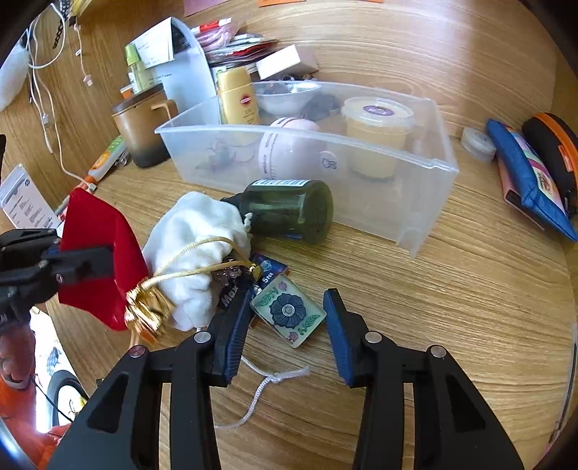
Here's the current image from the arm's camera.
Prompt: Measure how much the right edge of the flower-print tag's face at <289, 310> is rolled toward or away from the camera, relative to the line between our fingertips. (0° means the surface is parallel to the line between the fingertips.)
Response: Toward by 2 degrees.

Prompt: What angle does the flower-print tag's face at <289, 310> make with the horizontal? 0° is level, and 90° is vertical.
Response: 14 degrees.

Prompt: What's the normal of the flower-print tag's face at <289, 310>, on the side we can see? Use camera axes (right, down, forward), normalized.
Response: x=-0.02, y=-0.44, z=-0.90

